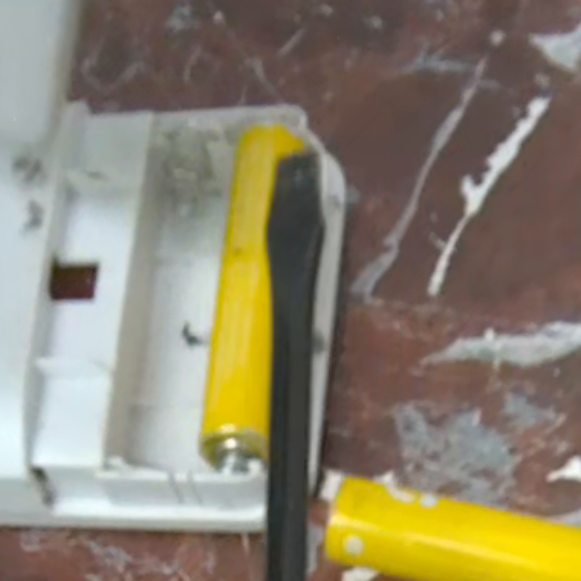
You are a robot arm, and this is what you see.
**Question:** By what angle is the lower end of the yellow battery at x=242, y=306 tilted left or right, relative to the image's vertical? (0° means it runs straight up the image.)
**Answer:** 4° left.

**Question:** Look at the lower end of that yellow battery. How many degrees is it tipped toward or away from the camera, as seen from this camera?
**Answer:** 39° toward the camera.

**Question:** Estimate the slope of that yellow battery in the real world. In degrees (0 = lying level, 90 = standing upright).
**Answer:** 0°.

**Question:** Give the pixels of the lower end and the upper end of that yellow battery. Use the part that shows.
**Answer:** x=231, y=468 and x=255, y=122

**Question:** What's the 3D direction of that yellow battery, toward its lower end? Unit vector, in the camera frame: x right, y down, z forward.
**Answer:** (-0.05, 0.77, -0.63)

